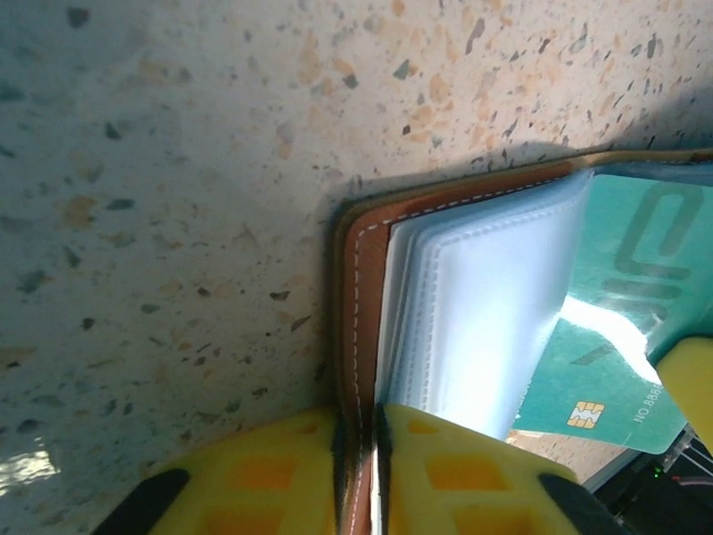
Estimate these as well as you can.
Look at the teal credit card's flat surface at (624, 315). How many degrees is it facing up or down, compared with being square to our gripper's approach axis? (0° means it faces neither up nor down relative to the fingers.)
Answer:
Down by 4 deg.
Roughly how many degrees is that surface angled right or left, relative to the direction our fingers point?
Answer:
Right by 3 deg.
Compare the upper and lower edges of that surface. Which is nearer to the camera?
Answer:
The upper edge.
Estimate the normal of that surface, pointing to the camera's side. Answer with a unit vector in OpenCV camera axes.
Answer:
[0.04, 0.52, -0.85]
